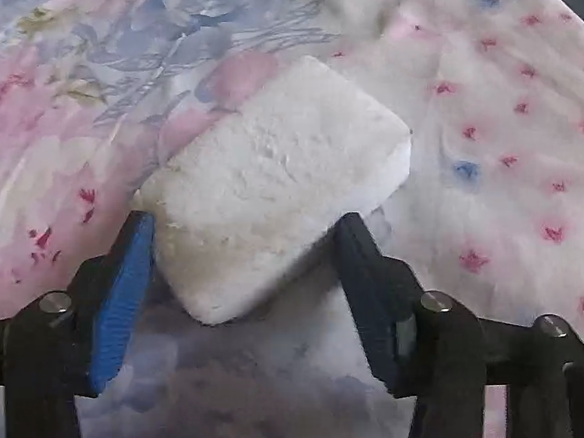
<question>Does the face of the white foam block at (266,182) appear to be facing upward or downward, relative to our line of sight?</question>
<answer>Upward</answer>
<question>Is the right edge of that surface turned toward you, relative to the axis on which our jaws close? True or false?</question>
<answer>True</answer>
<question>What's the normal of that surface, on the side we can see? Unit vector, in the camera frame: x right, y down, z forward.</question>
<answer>(-0.18, -0.32, -0.93)</answer>
